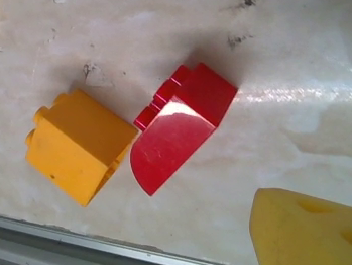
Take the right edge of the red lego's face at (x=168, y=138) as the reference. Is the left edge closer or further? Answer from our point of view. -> Further.
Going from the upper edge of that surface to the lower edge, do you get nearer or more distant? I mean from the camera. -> More distant.
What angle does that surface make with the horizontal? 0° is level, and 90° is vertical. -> 1 degree.
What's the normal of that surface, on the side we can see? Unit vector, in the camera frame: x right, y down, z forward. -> (-0.33, 0.47, -0.82)
